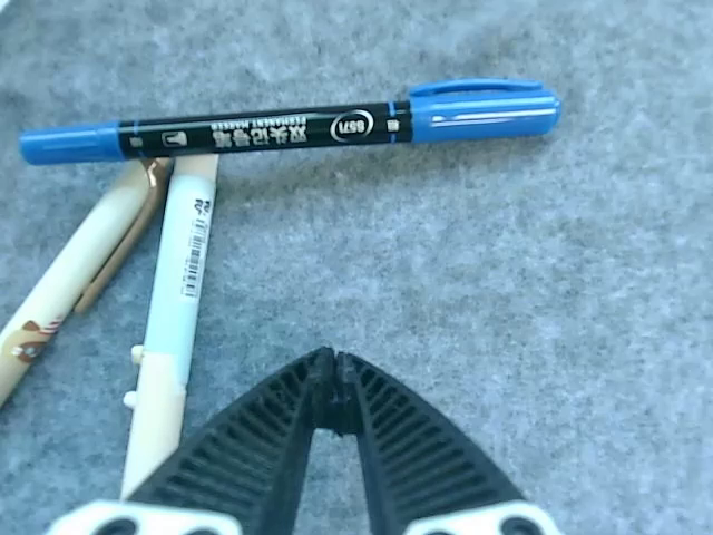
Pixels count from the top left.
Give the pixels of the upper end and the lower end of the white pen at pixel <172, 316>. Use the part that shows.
<200, 151> and <141, 497>
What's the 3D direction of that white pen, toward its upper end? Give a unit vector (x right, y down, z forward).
x=0.12, y=-0.98, z=0.14
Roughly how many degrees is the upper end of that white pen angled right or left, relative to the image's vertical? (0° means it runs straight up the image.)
right by 10°
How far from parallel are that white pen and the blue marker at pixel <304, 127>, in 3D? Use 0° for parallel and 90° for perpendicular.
77°
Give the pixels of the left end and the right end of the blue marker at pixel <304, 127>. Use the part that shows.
<22, 152> and <560, 104>
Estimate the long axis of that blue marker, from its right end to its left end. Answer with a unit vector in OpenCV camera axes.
x=-0.99, y=0.10, z=-0.02
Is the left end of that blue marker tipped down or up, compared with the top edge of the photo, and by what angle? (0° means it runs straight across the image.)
down by 5°
